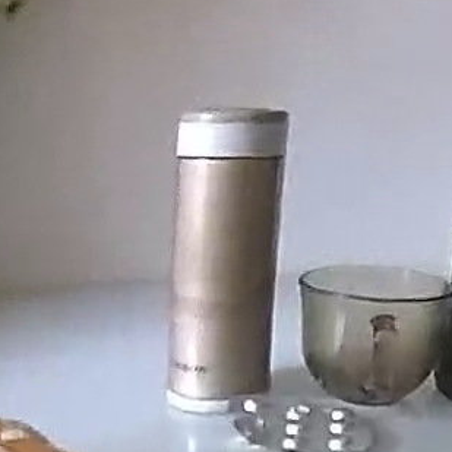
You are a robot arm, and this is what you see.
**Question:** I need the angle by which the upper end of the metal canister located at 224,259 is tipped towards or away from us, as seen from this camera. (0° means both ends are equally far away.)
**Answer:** 11° towards us

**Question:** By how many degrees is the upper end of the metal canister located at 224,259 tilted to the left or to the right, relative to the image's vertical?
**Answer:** 3° to the right

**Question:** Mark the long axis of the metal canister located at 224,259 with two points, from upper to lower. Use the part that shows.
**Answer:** 235,108 and 219,411

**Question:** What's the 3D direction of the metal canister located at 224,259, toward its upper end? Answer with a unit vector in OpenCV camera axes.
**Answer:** [0.02, -0.99, -0.15]

